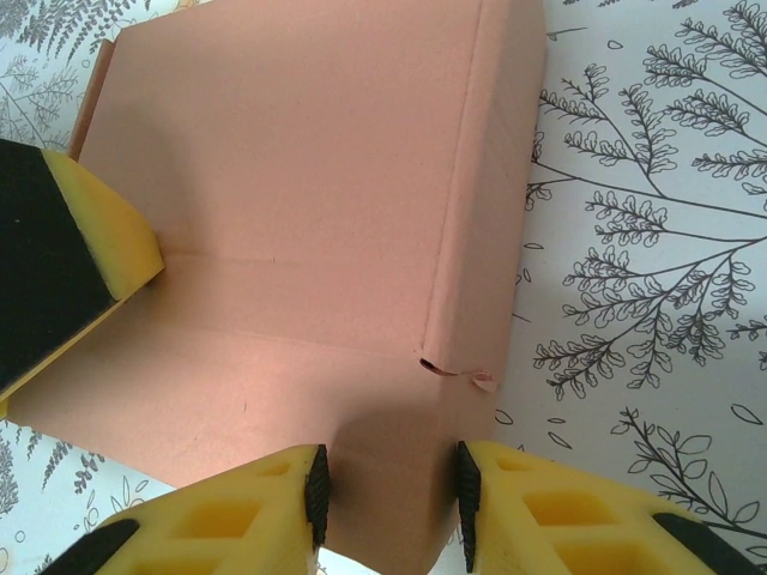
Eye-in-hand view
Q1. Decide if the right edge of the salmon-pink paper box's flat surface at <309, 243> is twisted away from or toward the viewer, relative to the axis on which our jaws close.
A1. toward the viewer

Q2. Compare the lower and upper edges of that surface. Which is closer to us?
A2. the lower edge

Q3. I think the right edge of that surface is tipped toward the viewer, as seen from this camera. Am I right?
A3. yep

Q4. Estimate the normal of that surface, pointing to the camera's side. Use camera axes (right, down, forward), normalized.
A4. [-0.47, -0.19, -0.86]

